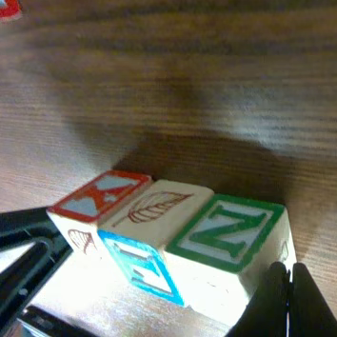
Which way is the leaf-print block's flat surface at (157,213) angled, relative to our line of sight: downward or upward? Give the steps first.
Normal (right, down, forward): (-0.32, -0.83, -0.45)
Result: Upward
